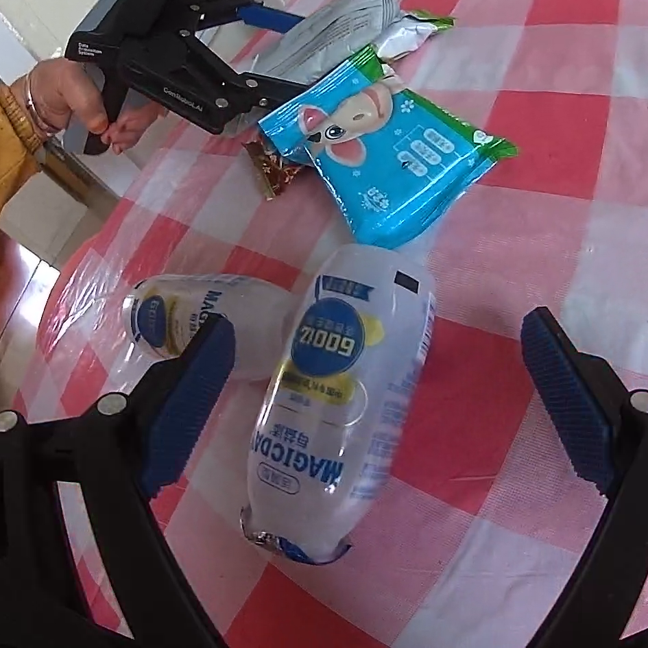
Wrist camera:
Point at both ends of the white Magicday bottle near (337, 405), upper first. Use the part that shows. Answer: (387, 249) and (286, 557)
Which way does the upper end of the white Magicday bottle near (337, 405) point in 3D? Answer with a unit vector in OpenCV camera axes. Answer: x=0.32, y=-0.93, z=0.16
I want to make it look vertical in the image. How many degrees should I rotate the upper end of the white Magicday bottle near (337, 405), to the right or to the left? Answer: Turn it 18° to the left.
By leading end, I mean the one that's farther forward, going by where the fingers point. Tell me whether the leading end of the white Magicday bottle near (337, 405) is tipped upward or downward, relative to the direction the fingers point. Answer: Upward.
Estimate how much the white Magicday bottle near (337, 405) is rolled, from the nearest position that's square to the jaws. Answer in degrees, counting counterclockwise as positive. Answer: -22
